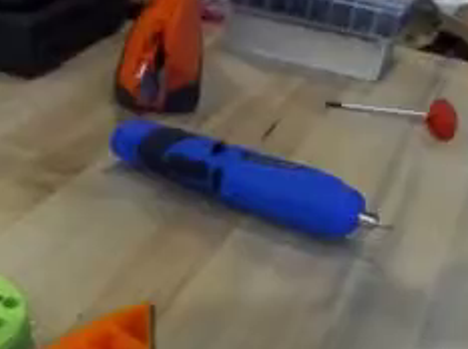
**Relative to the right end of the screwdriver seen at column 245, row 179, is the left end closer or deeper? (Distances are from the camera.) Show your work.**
Ends: left column 113, row 131; right column 379, row 227
Axis, right to left (right, down, forward): x=-0.87, y=-0.32, z=0.38
Result: Deeper

